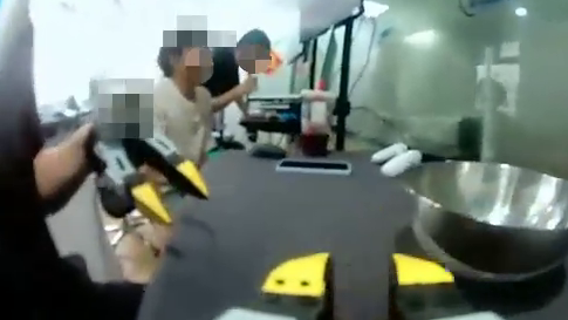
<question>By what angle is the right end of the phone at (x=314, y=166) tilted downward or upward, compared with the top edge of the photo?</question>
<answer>Down by 3 deg</answer>
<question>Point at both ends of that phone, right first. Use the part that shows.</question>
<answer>(x=351, y=168) and (x=277, y=164)</answer>
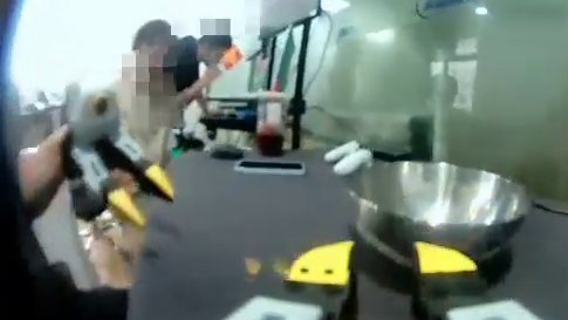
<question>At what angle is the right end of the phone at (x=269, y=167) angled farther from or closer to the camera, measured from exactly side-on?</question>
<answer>Closer by 4 deg</answer>
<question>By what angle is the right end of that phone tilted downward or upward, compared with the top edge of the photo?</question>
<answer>Down by 2 deg</answer>
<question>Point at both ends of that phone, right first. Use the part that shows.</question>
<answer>(x=305, y=168) and (x=234, y=165)</answer>
